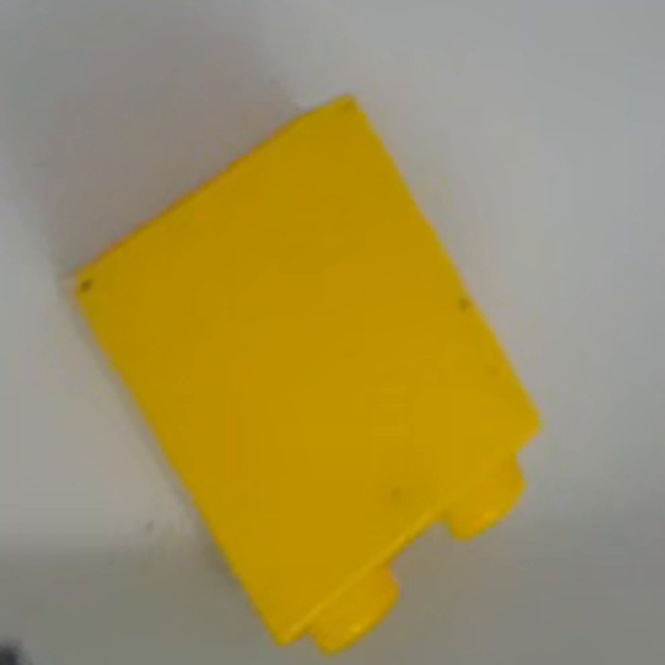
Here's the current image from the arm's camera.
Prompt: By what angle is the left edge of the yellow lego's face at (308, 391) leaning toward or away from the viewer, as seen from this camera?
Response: toward by 8 degrees

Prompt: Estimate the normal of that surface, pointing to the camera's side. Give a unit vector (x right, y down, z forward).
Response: [0.15, 0.03, -0.99]

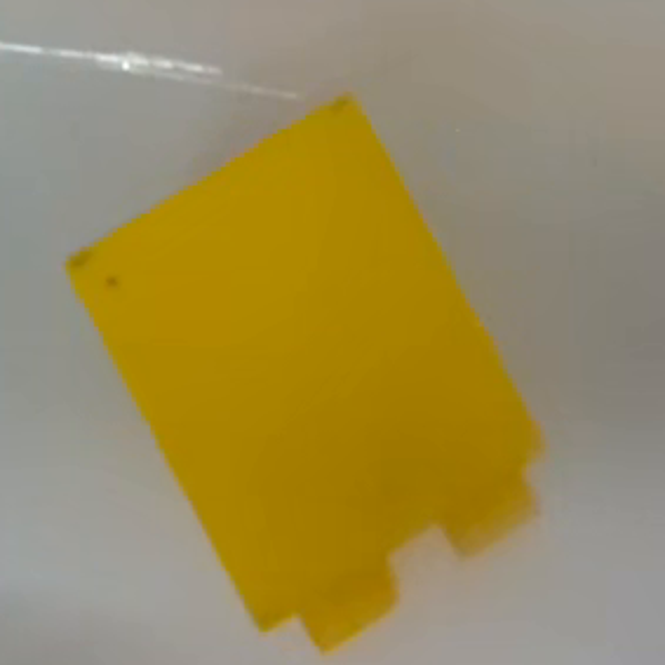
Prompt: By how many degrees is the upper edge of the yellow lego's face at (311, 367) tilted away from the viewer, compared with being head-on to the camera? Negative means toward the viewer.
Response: 3

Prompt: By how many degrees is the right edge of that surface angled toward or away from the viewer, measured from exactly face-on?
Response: toward by 4 degrees

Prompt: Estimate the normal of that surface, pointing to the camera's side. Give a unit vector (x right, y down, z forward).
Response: [-0.06, -0.06, -1.00]

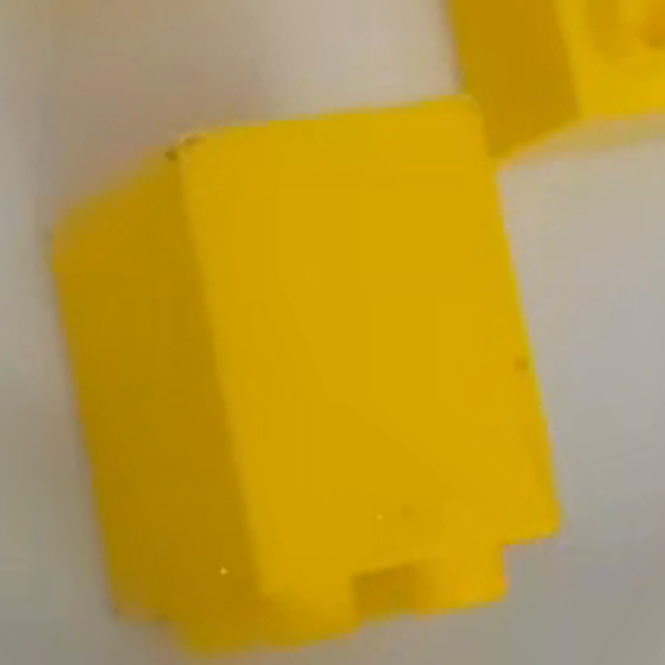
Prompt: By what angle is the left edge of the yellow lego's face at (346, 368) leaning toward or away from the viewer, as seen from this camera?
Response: toward by 29 degrees

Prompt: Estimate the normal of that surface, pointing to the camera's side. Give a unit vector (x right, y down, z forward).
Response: [0.47, -0.18, -0.86]

